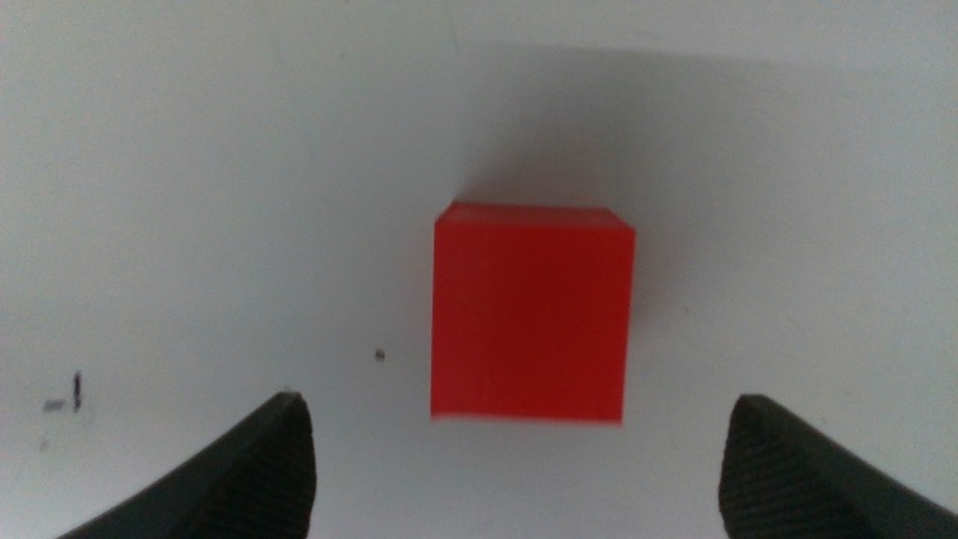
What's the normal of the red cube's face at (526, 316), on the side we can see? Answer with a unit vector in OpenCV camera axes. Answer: x=-0.05, y=0.13, z=-0.99
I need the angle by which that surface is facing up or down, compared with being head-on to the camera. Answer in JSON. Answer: {"direction": "down", "degrees": 11}
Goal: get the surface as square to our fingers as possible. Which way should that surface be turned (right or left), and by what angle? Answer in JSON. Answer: {"turn": "right", "degrees": 3}
